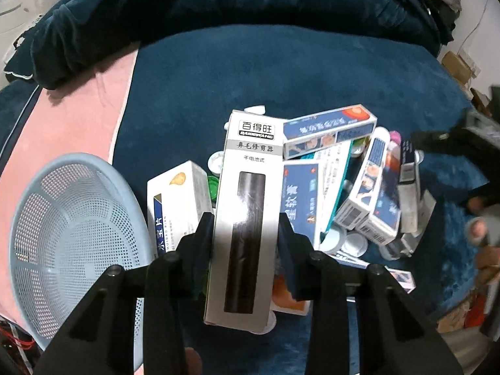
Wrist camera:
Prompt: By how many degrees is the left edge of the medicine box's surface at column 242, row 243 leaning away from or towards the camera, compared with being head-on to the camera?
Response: 2° away

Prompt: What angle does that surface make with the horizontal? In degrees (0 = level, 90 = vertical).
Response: 6°

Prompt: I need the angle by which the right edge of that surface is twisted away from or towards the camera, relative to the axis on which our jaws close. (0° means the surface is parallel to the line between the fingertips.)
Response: 1° towards

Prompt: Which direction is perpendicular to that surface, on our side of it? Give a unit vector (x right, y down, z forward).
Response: x=0.00, y=-0.29, z=-0.96

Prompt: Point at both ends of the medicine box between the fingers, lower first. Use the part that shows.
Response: column 232, row 329 and column 258, row 113

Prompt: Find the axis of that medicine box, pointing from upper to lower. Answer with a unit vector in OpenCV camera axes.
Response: x=-0.11, y=0.95, z=-0.29

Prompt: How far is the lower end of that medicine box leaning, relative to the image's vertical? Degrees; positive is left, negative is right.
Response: 7

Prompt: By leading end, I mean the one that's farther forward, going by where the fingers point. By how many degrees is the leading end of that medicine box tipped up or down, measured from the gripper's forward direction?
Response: 53° up

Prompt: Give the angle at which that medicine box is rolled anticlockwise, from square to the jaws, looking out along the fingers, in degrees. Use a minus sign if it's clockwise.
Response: -8

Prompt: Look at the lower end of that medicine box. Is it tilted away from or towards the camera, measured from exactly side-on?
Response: towards

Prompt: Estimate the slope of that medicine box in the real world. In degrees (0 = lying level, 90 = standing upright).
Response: 6°

